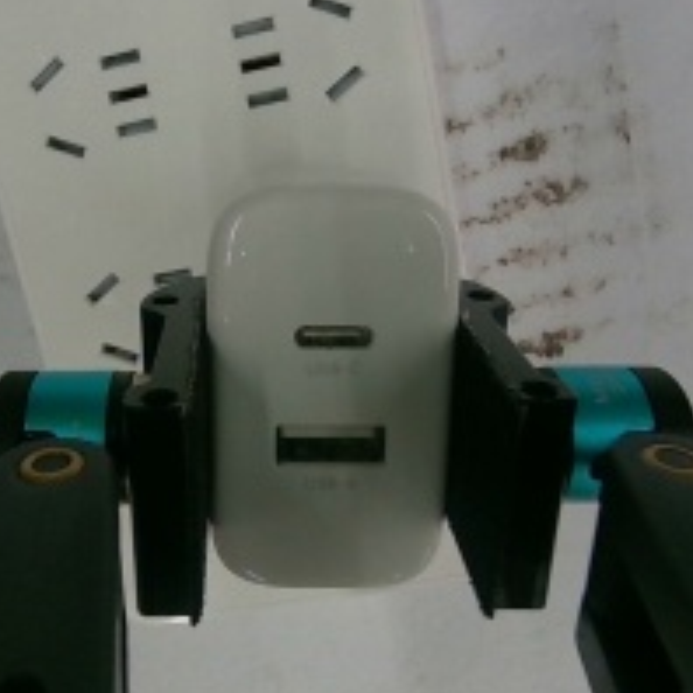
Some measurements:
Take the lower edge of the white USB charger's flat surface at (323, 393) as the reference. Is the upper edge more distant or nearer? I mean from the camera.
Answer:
Nearer
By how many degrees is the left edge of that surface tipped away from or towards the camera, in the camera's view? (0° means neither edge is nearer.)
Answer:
Towards by 4°
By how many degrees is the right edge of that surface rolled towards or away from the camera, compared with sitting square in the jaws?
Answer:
Towards by 3°
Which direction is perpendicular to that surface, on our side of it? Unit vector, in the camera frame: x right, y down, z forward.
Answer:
(0.10, 0.23, -0.97)
